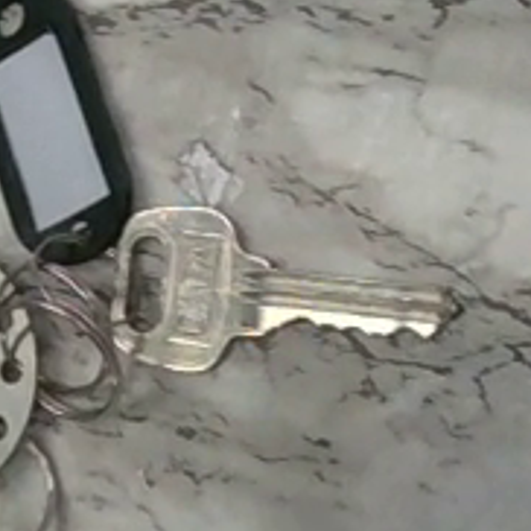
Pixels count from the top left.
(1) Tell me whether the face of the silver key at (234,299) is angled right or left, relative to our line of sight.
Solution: Left.
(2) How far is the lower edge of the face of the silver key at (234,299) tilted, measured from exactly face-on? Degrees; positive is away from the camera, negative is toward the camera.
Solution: -4
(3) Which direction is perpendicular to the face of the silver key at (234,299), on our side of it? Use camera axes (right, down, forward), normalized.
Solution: (-0.32, -0.09, -0.94)
